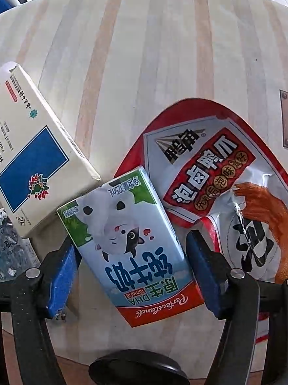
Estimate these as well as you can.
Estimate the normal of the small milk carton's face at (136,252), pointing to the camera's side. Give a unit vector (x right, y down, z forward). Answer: [-0.01, 0.04, -1.00]
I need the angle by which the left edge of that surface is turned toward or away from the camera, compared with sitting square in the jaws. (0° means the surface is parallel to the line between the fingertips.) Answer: Away by 4 degrees.
